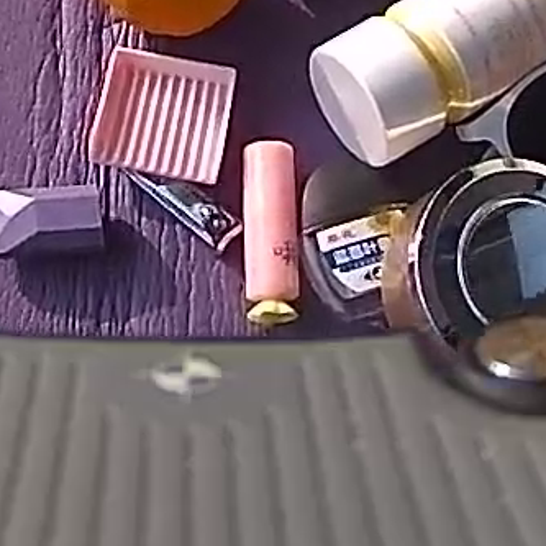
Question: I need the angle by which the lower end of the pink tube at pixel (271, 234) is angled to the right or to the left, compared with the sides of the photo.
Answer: to the right by 1°

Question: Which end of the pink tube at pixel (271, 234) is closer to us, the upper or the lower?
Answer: the lower end

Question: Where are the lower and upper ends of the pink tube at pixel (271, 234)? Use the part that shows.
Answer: (272, 328) and (269, 140)

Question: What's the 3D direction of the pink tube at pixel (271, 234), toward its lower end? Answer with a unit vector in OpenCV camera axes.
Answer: x=0.02, y=0.97, z=-0.24

